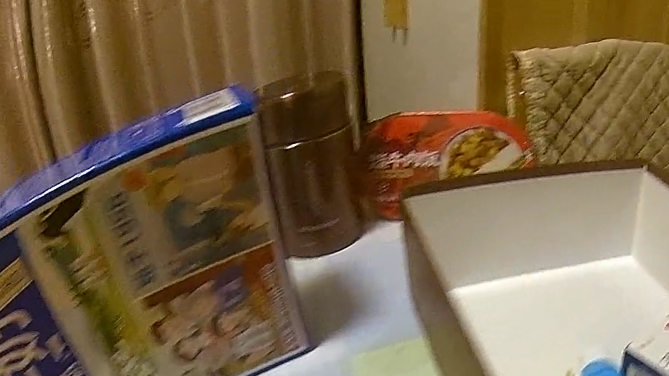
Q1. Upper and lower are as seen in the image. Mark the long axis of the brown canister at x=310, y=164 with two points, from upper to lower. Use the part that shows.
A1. x=297, y=76 and x=327, y=253

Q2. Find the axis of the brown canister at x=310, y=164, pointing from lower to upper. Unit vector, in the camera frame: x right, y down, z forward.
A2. [-0.19, -0.94, -0.29]

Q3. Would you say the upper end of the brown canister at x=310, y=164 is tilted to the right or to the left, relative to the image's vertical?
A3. To the left

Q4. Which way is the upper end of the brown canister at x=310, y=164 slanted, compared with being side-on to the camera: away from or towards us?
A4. Towards us

